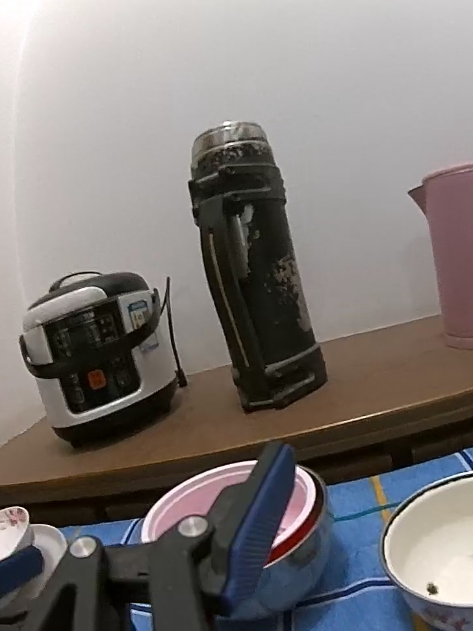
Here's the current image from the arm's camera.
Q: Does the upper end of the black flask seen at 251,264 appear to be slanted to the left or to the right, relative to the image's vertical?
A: Left.
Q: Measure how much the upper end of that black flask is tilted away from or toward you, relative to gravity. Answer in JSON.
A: {"direction": "away", "degrees": 2}
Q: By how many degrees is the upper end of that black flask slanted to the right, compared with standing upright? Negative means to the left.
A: 0
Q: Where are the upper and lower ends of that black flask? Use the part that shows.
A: 224,122 and 289,405
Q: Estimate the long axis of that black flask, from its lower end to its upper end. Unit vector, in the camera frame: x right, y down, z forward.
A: [-0.27, -0.96, -0.06]
